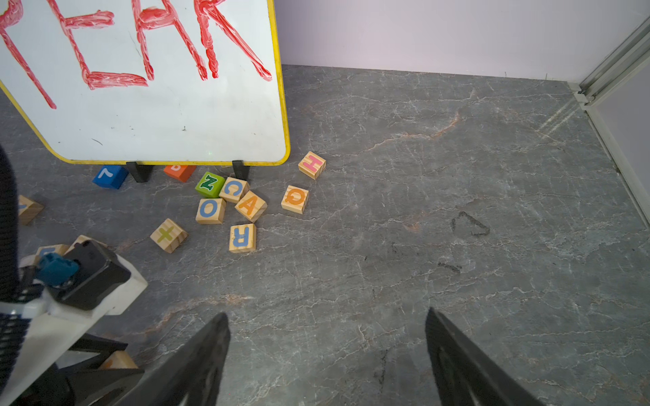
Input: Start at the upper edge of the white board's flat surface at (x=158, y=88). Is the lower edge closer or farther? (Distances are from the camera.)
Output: Farther
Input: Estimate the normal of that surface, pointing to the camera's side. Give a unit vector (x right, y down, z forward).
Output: (-0.03, 0.61, -0.79)
